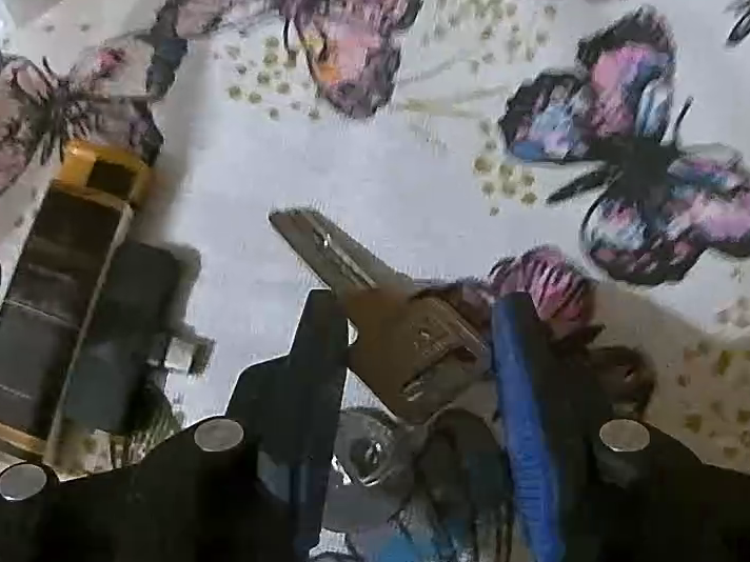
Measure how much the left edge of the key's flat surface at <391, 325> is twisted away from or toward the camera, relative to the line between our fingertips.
0°.

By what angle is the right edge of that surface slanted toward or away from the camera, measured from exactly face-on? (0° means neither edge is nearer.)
Toward by 2°.

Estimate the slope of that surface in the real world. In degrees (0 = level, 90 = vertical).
3°.

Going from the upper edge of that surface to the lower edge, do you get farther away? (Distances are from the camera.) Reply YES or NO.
NO

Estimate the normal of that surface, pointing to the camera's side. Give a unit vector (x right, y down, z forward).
[-0.05, -0.38, -0.92]

